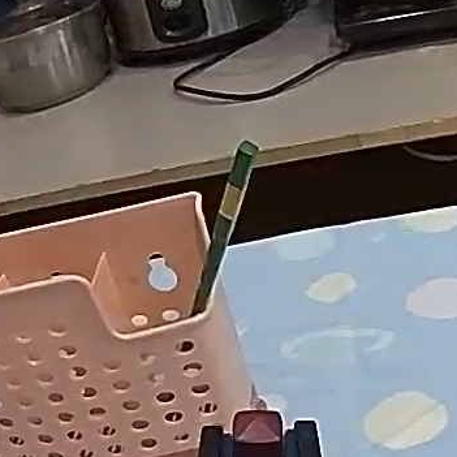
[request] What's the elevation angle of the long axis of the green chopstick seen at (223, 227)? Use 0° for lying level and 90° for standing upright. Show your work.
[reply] Ends: lower (198, 314); upper (249, 141)
Axis, upper to lower (right, down, forward): [-0.20, 0.66, 0.73]
Up: [-0.26, -0.85, -0.46]
Result: 57 degrees.
